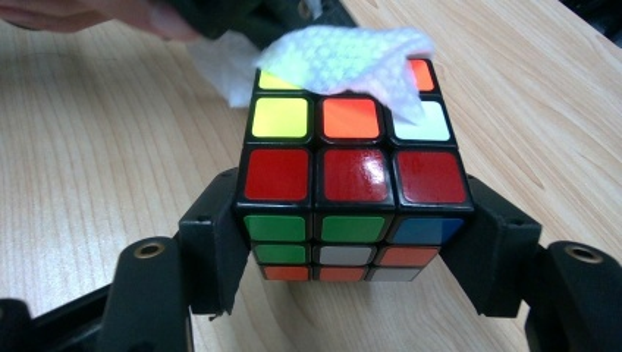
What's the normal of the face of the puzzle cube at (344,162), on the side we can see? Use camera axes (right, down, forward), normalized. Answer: [0.02, -0.51, -0.86]
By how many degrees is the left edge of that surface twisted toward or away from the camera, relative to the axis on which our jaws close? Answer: 1° toward the camera
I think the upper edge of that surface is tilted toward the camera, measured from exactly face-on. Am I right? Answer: no
